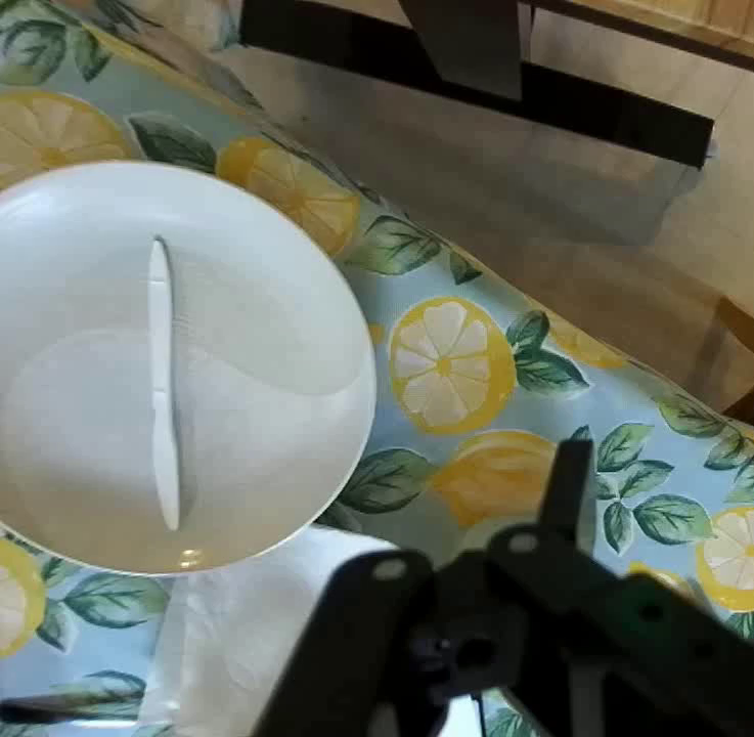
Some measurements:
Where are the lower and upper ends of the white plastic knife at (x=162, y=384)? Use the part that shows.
(x=167, y=530) and (x=158, y=237)
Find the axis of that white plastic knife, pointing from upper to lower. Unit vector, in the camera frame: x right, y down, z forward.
[-0.01, 0.99, 0.16]
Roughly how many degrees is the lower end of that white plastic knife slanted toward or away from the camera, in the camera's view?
10° away from the camera
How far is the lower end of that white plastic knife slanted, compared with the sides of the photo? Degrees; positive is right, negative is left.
2
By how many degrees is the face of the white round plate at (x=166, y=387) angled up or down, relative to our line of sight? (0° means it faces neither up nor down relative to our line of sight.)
9° down
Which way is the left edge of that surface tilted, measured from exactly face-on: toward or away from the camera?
away from the camera
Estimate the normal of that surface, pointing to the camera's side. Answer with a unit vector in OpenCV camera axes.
[-0.22, 0.11, -0.97]
